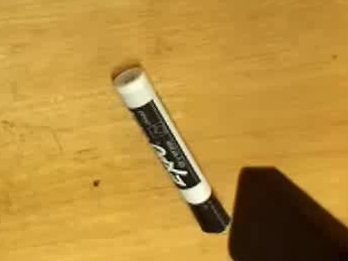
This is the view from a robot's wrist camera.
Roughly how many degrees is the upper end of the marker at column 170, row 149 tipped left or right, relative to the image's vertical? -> 31 degrees left.
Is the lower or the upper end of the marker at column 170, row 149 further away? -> Lower.
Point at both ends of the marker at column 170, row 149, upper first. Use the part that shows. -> column 123, row 70 and column 220, row 233
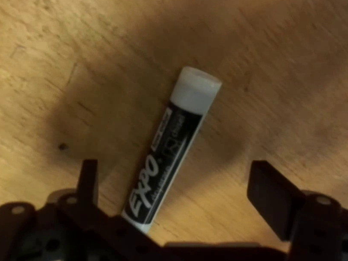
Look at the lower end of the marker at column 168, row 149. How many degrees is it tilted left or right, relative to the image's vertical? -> 23 degrees left.
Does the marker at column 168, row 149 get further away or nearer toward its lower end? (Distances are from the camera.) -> Further away.
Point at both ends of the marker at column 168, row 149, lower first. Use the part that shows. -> column 135, row 228 and column 202, row 71
